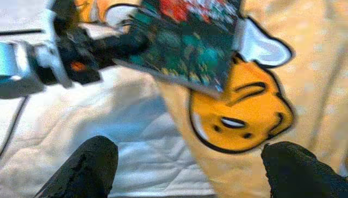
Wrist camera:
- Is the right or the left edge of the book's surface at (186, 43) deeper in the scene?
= right
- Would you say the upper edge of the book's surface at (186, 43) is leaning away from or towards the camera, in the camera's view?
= away
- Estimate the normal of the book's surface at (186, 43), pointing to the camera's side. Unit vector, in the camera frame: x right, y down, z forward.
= x=0.12, y=-0.31, z=-0.94
